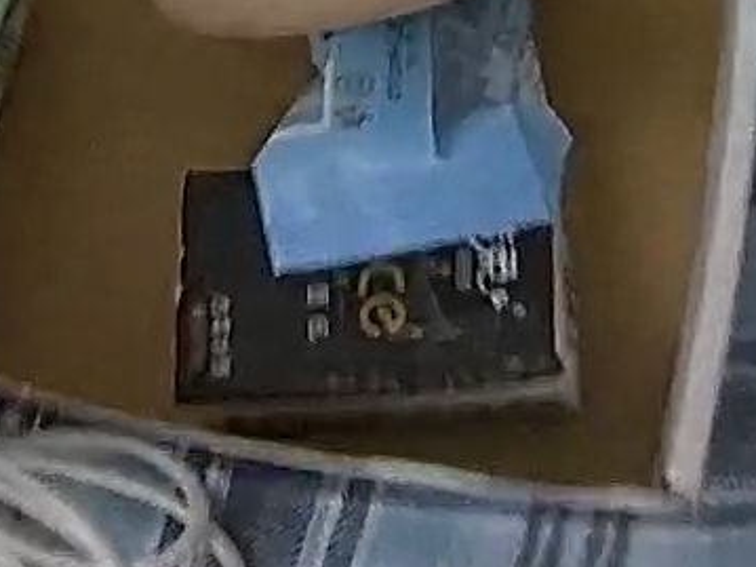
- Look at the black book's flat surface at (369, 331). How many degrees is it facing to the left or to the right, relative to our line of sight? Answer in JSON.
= {"direction": "left", "degrees": 11}
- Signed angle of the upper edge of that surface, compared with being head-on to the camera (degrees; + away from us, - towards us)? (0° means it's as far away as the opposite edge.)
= 14
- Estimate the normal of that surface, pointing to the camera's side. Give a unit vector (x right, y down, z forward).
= (-0.17, -0.28, -0.94)
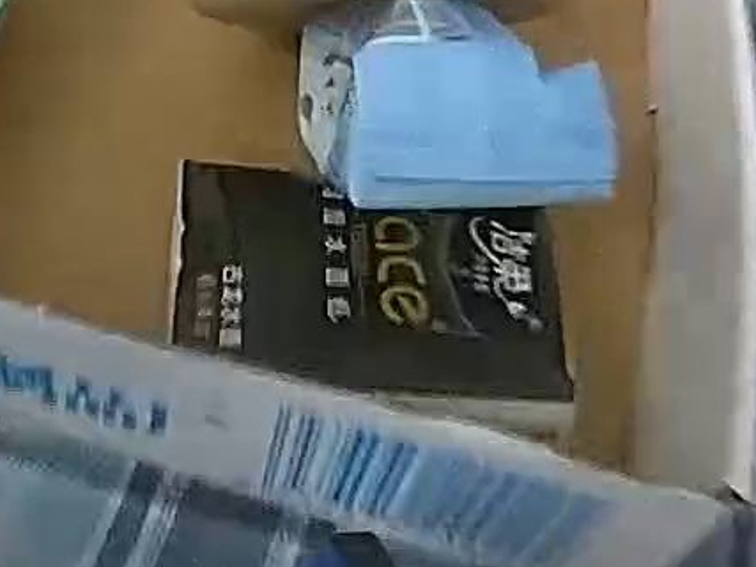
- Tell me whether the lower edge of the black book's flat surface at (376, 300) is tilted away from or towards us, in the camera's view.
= Towards
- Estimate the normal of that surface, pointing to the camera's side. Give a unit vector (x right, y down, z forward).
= (0.18, -0.62, -0.77)
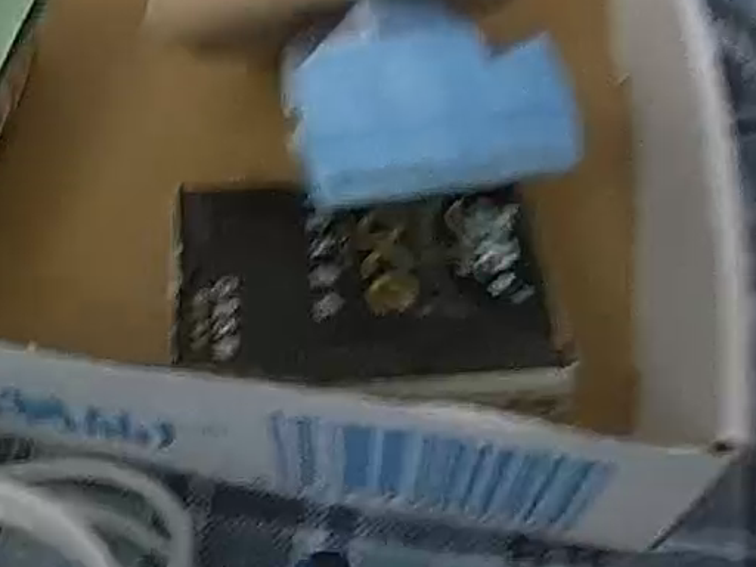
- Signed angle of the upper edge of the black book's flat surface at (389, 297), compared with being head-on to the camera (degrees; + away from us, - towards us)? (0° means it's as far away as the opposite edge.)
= 37
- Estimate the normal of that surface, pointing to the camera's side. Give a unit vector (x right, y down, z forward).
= (0.05, -0.61, -0.79)
